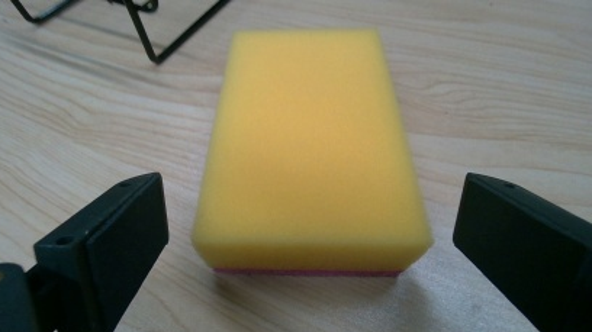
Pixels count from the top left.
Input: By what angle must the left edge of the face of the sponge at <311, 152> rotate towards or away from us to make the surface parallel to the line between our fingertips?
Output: Turn it towards us by 2 deg.
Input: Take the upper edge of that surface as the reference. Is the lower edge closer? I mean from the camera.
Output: Yes.
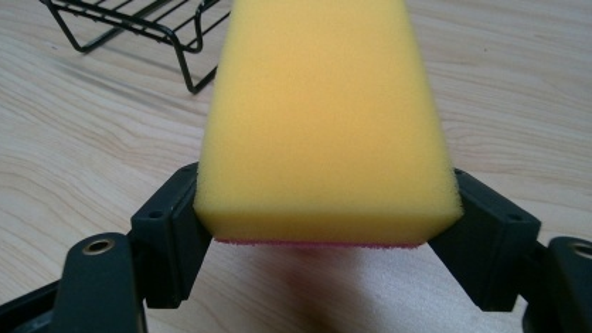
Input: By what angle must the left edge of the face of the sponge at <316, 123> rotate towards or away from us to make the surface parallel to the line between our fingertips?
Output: 0 deg.
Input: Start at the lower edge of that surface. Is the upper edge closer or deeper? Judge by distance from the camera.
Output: Deeper.
